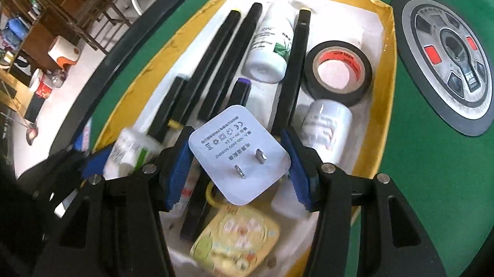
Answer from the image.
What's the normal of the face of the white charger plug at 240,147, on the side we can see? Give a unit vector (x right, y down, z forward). x=-0.03, y=-0.33, z=-0.94
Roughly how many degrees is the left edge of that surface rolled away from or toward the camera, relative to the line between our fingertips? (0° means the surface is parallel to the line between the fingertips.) 4 degrees away
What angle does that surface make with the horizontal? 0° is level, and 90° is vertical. 11 degrees
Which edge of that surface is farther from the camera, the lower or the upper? upper
